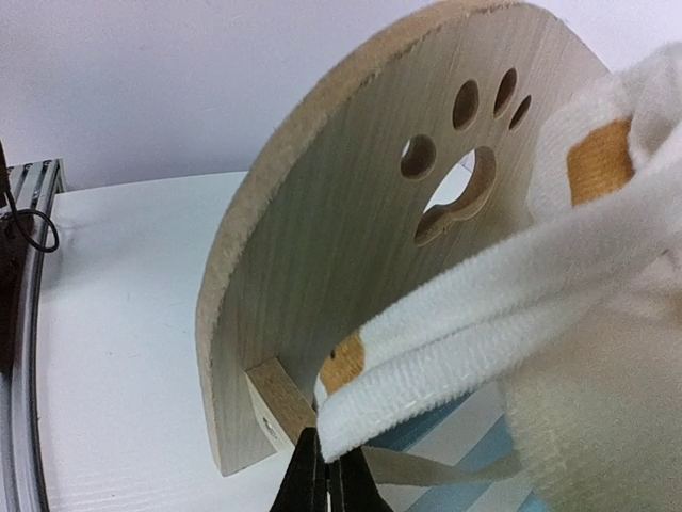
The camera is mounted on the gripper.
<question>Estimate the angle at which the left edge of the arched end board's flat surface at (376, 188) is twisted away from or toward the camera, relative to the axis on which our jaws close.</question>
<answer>35° toward</answer>
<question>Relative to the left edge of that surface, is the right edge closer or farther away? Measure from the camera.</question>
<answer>Farther away</answer>
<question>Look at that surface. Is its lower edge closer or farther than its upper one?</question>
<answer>Farther</answer>
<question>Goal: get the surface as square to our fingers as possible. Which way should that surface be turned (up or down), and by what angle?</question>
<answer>Turn it 21° up</answer>
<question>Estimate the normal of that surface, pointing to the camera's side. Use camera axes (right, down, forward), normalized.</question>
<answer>x=0.59, y=0.60, z=-0.54</answer>
